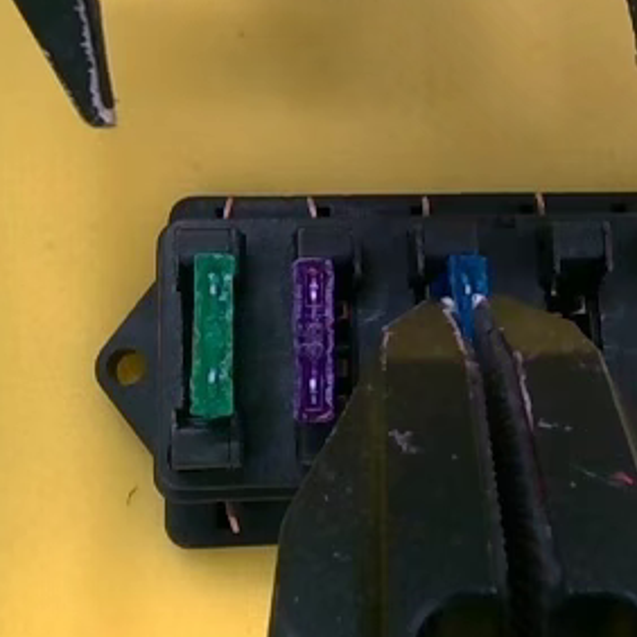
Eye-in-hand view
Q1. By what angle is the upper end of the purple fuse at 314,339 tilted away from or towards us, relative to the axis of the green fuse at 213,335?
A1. 4 deg towards us

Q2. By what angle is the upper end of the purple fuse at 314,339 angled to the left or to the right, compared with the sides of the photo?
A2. 0 deg

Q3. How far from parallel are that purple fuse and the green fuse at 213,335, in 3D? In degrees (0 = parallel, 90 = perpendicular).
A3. 4 deg

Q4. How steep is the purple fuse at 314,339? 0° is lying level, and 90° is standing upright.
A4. 3 deg

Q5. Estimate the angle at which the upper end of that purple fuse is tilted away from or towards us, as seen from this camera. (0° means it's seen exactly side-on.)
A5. 4 deg away from us

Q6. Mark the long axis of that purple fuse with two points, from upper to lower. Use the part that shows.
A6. 314,258 and 314,421

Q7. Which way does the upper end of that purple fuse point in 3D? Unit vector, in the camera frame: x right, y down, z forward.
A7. x=0.00, y=-1.00, z=0.08

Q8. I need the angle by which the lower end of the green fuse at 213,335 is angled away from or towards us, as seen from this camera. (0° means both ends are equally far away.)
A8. 8 deg towards us

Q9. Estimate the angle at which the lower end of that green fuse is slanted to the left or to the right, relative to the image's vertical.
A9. 2 deg to the left

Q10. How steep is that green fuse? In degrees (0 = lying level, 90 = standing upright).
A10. 1 deg

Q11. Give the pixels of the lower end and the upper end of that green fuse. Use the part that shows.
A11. 210,419 and 216,253

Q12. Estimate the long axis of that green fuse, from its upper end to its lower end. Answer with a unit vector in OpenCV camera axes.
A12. x=-0.01, y=0.99, z=-0.15

